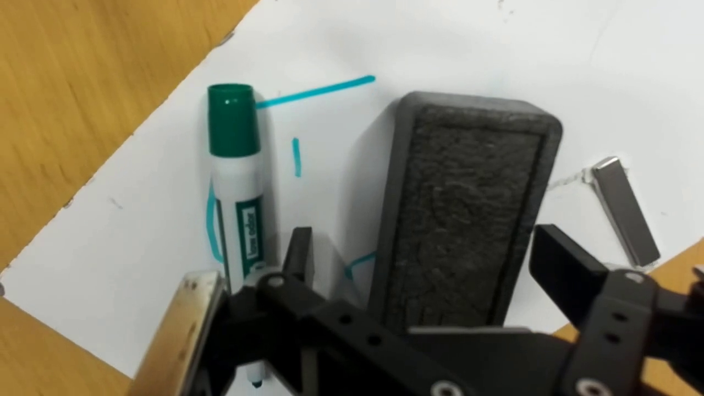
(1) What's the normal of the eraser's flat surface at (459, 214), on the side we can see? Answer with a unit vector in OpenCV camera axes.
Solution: [0.01, 0.36, -0.93]
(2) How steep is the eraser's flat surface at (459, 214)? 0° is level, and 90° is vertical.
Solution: 1°
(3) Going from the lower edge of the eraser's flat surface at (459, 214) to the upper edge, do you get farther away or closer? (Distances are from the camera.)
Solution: closer
